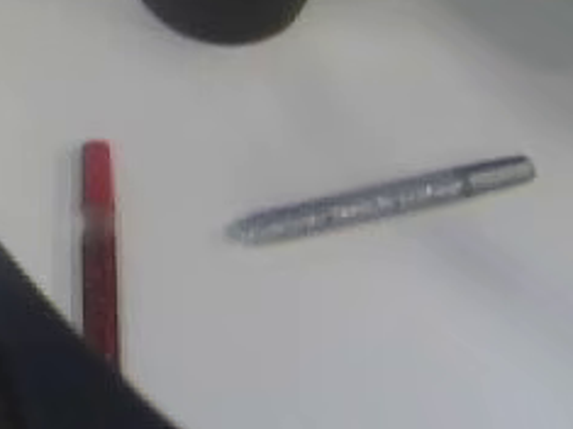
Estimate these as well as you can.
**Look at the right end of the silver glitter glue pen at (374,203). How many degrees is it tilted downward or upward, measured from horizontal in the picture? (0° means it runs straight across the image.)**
13 degrees upward

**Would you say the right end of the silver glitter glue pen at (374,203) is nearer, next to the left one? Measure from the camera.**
nope

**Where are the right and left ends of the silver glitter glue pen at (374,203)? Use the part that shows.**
(533,165) and (229,236)

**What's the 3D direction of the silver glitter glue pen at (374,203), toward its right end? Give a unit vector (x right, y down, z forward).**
[0.88, -0.25, 0.41]

